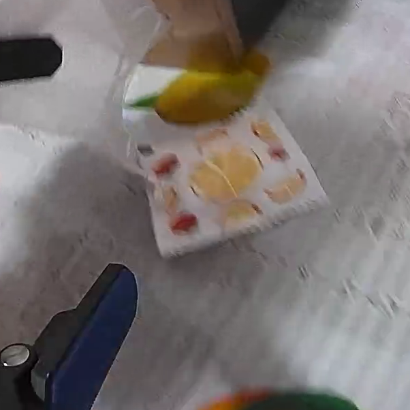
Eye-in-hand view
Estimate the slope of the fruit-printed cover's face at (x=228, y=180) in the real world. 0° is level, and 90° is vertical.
0°

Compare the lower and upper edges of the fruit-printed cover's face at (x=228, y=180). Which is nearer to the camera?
Lower

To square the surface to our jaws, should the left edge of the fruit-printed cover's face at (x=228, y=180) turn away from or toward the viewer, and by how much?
Turn it toward the viewer by 10°

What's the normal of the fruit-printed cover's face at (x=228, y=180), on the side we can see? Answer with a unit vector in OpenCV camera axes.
[-0.31, -0.55, -0.78]

